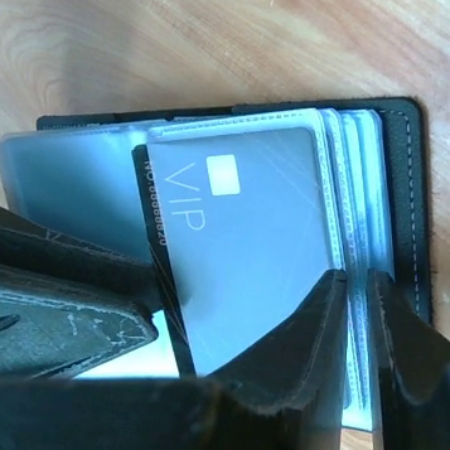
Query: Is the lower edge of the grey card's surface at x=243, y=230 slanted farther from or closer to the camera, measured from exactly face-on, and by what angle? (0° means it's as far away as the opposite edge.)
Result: 18 degrees farther from the camera.
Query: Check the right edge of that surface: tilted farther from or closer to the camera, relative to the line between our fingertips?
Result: Closer to the camera.
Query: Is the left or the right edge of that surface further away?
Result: The left edge.
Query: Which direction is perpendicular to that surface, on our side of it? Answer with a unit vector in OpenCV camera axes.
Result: [-0.51, 0.27, -0.82]
